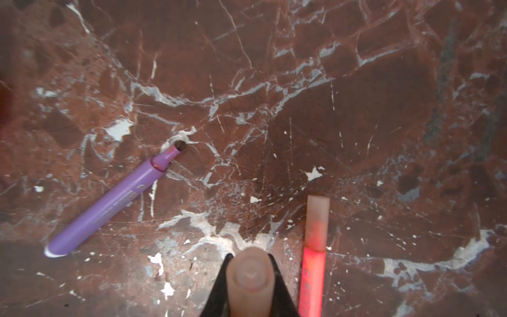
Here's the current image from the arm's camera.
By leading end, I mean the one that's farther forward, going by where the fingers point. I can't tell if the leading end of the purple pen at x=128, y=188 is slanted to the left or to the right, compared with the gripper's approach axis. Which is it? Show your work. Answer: Ends: right x=184, y=142; left x=47, y=256
Axis, left to right (right, down, forward): (0.78, -0.62, 0.06)
Fingers: (-0.04, -0.44, 0.90)
Result: to the right
